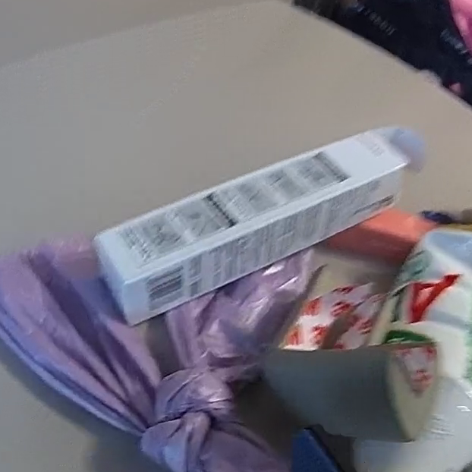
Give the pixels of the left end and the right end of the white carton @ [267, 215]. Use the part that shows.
[109, 288] and [423, 146]
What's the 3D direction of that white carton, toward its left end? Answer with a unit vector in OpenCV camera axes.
[-0.83, 0.38, -0.41]
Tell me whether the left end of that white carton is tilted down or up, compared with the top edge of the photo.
Down.
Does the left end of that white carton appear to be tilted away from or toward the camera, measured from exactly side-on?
Toward.
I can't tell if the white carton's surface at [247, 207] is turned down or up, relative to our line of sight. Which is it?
Up.
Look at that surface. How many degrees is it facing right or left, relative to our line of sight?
Right by 12°.
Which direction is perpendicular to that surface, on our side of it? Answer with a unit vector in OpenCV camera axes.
[0.14, -0.60, -0.79]
